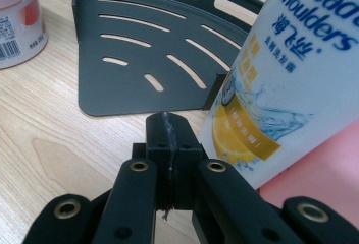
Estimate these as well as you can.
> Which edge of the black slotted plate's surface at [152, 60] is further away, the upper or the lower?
The upper edge.
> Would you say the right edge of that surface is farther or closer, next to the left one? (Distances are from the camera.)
Farther.
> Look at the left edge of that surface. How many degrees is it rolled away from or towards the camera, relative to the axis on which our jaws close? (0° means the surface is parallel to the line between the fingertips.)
Towards the camera by 5 degrees.
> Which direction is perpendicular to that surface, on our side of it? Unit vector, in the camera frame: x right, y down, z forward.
[0.22, -0.59, -0.77]
